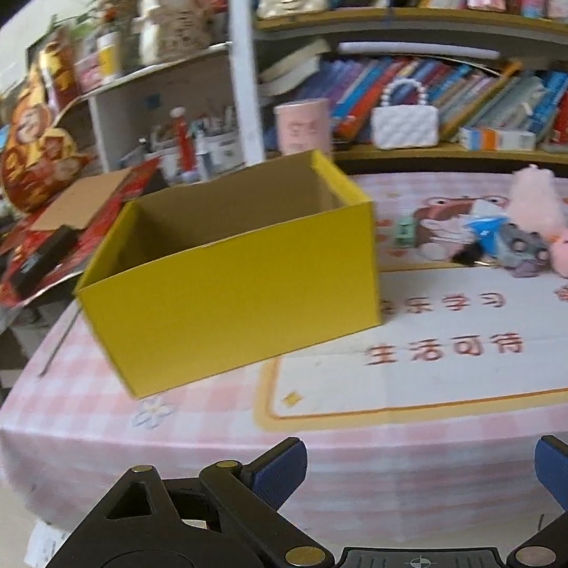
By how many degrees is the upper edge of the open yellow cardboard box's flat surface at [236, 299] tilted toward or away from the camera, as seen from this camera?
32° toward the camera.
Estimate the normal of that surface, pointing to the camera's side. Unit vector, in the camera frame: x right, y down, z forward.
x=0.15, y=0.50, z=-0.85
